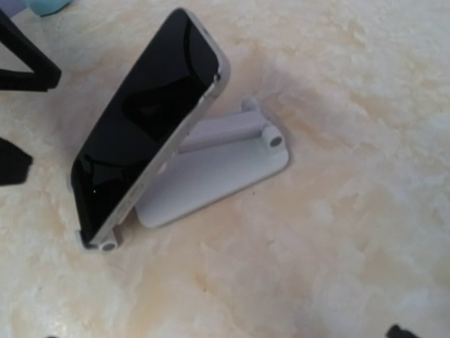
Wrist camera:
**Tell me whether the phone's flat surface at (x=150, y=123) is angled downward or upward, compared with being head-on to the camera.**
up

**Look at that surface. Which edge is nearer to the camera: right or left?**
right

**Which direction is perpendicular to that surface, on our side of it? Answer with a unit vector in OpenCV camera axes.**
[-0.68, -0.17, -0.71]

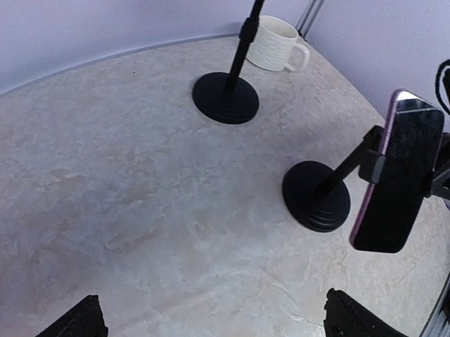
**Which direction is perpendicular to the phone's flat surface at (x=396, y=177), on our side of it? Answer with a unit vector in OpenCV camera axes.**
[0.06, 0.23, -0.97]

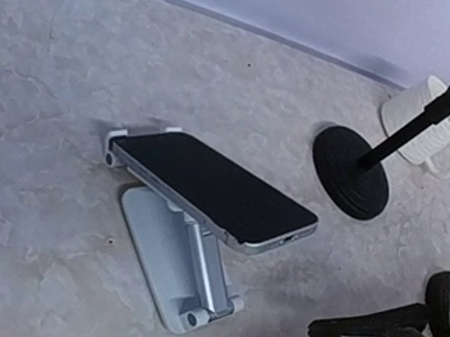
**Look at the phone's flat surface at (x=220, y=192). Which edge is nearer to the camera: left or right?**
left

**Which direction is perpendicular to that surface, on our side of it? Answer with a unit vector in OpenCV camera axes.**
[0.23, -0.89, -0.39]

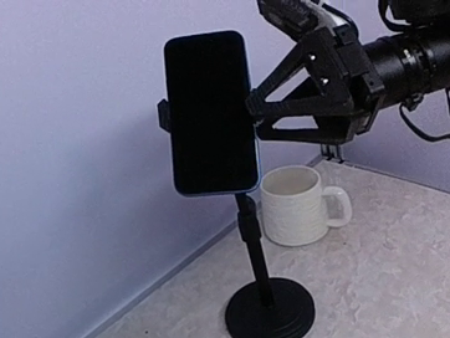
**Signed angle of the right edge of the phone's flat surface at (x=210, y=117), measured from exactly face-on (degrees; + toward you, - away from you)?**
9

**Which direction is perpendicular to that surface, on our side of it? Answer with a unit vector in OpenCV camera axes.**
[-0.12, -0.18, -0.98]

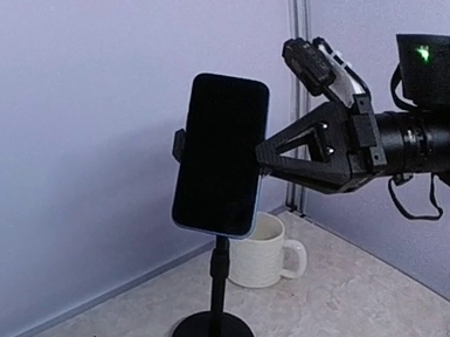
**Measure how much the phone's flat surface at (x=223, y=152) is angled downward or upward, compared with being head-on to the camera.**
19 degrees up

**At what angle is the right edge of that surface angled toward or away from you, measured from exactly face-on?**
3 degrees toward

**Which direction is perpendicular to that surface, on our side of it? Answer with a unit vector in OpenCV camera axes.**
[-0.05, -0.29, -0.95]

